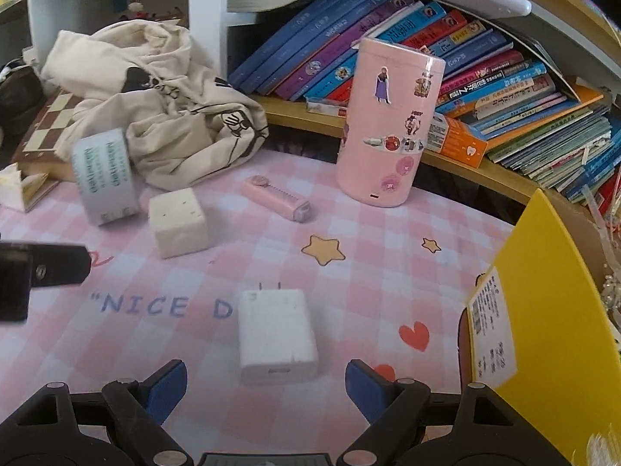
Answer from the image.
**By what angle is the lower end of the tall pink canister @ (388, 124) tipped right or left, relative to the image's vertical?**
left by 13°

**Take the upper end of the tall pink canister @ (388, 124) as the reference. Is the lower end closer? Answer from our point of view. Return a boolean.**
false

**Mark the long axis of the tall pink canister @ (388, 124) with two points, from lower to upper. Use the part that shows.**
(367, 203) and (405, 46)

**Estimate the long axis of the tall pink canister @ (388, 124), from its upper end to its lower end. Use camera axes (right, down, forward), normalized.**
(-0.15, 0.77, 0.62)

